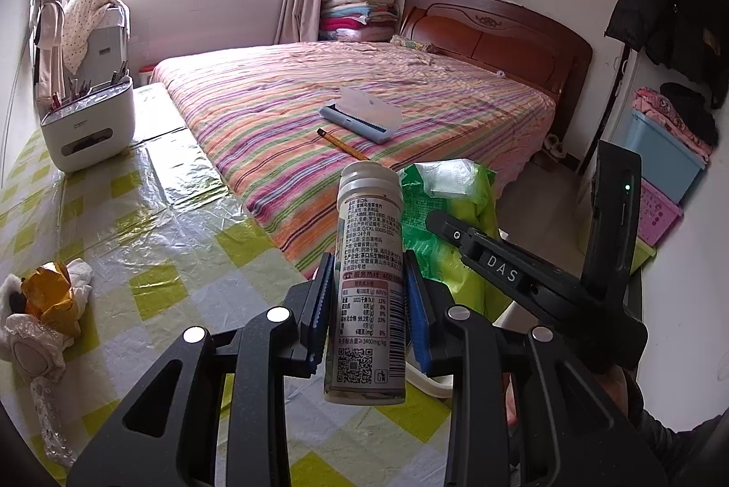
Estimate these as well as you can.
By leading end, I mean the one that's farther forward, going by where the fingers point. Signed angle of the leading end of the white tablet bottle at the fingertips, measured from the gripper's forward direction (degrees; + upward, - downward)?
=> 40
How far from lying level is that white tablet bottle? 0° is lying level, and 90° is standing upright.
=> 18°
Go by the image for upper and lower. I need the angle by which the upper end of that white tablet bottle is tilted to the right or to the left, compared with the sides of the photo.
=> 2° right
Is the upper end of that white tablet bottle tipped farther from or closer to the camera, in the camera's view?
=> farther
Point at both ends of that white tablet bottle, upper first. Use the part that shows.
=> (374, 161) and (364, 405)
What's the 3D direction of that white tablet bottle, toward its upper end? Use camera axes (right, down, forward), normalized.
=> (0.05, -0.91, 0.42)
